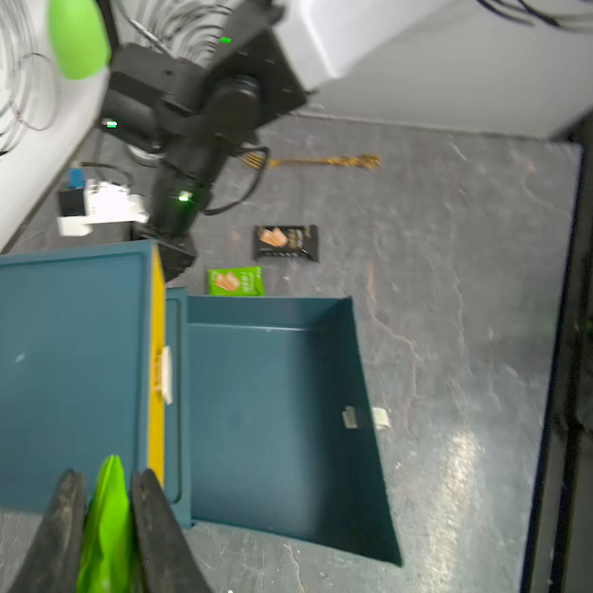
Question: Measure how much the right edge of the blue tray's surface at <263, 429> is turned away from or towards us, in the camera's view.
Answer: 8° away

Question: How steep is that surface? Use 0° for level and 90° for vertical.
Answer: 2°

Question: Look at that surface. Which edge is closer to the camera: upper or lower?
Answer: lower

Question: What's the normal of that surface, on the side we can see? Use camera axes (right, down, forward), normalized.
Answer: [0.18, -0.47, -0.86]

